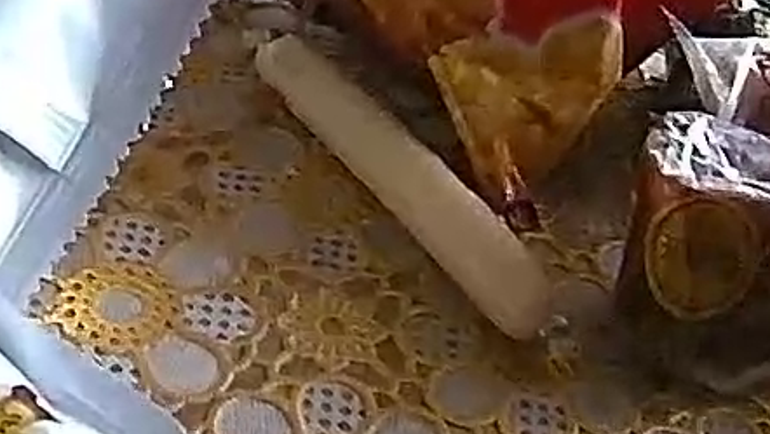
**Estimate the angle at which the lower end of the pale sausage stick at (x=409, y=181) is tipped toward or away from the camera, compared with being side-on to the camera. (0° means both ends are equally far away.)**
33° toward the camera

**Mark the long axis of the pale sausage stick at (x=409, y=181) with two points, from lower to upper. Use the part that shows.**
(x=548, y=329) and (x=264, y=37)

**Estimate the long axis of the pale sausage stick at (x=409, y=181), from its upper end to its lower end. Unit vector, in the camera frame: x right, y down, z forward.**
(0.59, 0.61, -0.53)

